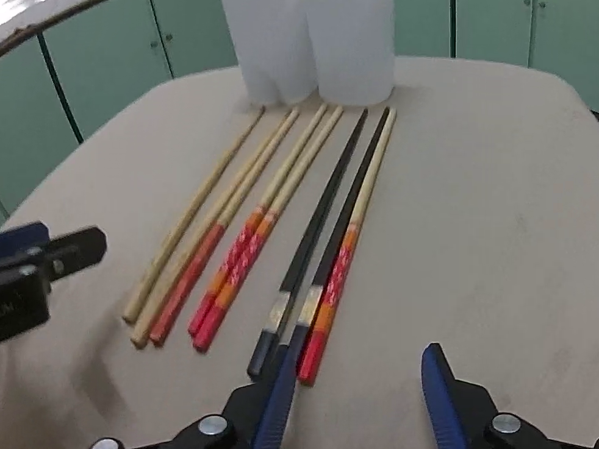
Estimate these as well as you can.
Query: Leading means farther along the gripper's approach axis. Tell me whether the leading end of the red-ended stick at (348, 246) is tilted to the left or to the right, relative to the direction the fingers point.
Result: To the right.
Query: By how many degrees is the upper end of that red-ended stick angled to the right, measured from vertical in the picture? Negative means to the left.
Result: 18
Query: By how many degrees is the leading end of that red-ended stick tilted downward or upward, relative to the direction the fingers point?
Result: 32 deg upward.
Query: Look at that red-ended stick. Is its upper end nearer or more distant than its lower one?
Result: More distant.
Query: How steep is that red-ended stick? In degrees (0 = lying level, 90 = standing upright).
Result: 1 deg.
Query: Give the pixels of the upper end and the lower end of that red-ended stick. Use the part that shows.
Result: (393, 110) and (304, 383)
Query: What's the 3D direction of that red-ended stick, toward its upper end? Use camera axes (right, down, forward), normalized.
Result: (0.32, -0.65, 0.69)
